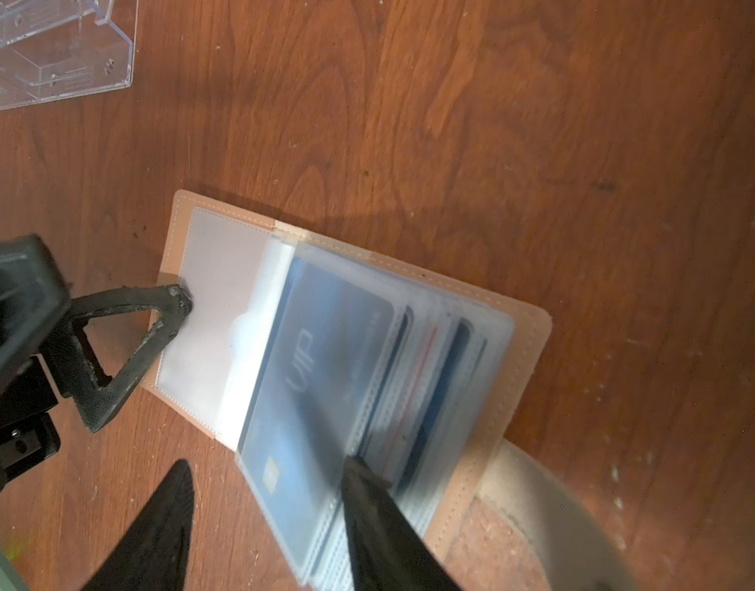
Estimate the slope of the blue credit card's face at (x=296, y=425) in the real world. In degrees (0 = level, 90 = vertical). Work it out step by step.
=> Normal (right, down, forward): [-0.60, -0.13, -0.79]
Up: [-0.21, 0.06, -0.98]
Result: 27 degrees
